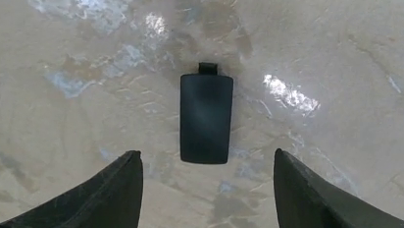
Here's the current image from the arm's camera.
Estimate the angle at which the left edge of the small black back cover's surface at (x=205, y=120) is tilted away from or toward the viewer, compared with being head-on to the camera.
Away by 4°.
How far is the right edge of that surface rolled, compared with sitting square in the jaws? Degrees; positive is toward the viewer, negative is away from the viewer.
3
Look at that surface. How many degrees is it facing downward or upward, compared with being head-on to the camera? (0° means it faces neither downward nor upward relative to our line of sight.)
Down by 30°.
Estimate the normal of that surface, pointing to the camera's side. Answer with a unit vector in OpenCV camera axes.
[-0.07, 0.48, -0.87]
